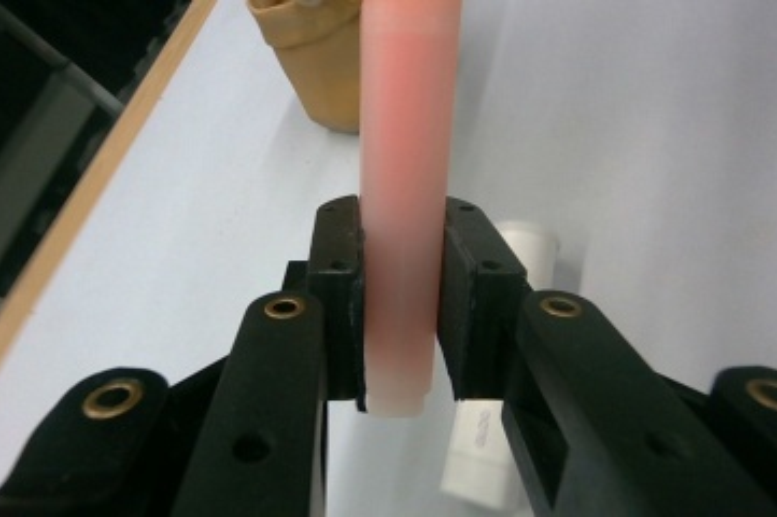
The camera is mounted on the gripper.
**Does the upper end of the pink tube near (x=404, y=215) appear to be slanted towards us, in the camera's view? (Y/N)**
Y

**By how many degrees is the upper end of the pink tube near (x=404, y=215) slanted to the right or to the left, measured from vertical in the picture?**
1 degree to the right.

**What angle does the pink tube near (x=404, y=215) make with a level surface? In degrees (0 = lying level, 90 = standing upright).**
41 degrees.

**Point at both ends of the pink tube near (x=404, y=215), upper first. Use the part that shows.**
(x=407, y=0) and (x=400, y=415)

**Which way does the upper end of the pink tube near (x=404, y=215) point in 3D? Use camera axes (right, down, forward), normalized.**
(0.01, -0.96, -0.29)

